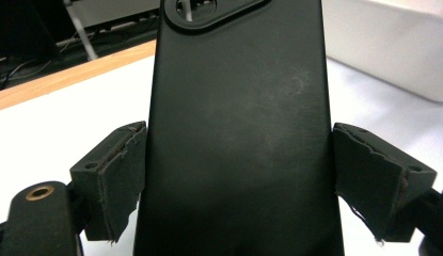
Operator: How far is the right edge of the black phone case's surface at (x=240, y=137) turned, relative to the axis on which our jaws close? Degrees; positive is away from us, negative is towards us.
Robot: -1
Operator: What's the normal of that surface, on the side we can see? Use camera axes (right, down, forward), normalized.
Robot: [-0.01, -0.13, -0.99]
